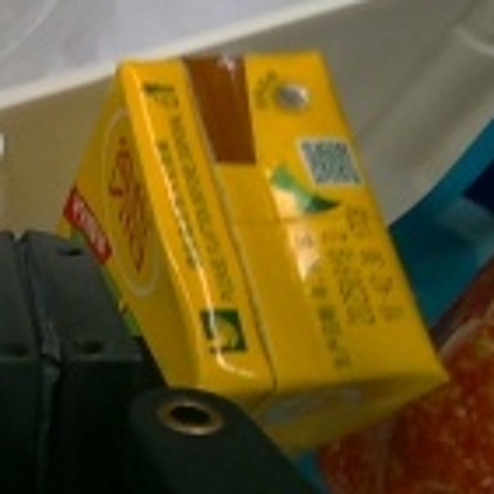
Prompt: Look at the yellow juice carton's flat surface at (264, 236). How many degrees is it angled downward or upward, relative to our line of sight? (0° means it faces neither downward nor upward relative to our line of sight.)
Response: 29° upward

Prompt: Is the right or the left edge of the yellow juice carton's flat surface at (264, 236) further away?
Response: the right edge

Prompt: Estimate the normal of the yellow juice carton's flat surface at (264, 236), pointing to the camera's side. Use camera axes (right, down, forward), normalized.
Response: (0.34, -0.44, -0.83)

